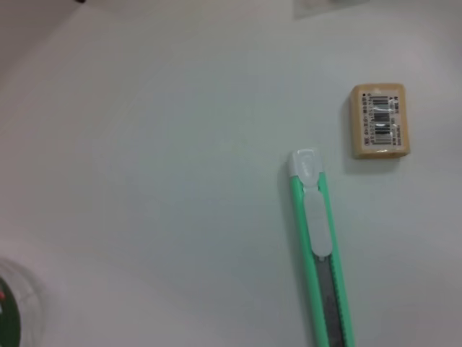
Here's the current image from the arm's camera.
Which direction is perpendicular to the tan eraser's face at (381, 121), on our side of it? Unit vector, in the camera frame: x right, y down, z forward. (-0.01, -0.19, -0.98)
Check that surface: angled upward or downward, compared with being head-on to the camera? Up
